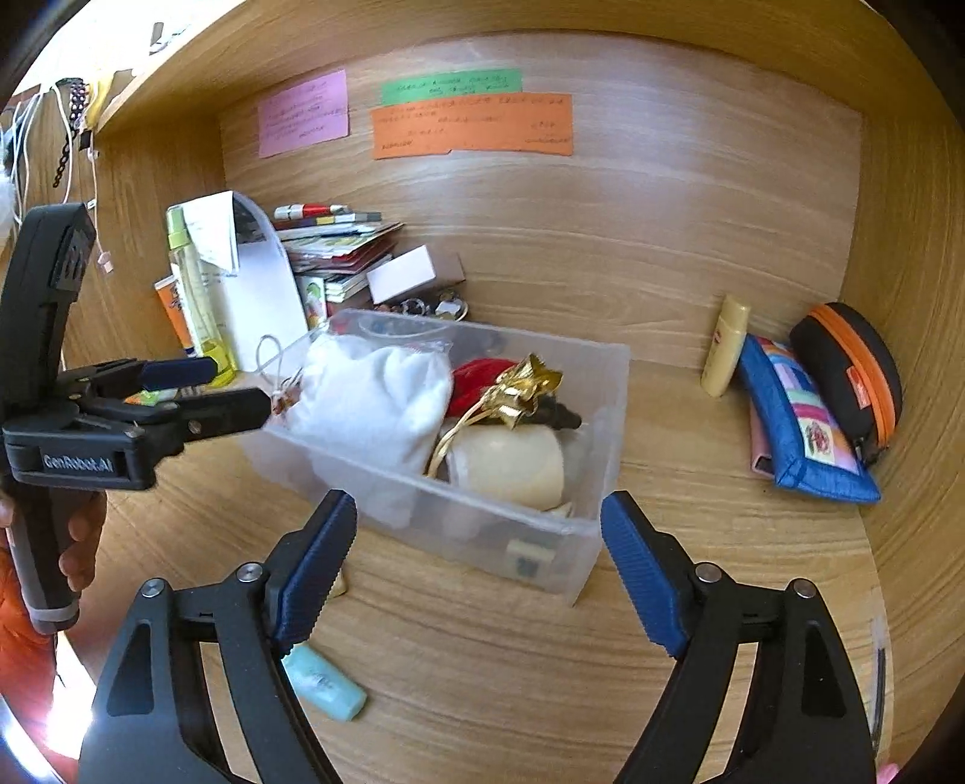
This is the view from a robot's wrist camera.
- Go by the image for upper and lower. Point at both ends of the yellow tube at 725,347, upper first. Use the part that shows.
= 739,298 and 708,395
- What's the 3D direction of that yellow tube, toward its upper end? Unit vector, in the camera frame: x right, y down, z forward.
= [-0.03, -0.80, -0.60]
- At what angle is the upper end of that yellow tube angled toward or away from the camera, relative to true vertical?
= Toward the camera by 1°
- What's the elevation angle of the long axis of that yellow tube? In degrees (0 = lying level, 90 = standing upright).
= 89°
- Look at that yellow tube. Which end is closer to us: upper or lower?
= The upper end
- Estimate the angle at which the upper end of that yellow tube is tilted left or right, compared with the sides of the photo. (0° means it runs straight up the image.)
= Right by 18°
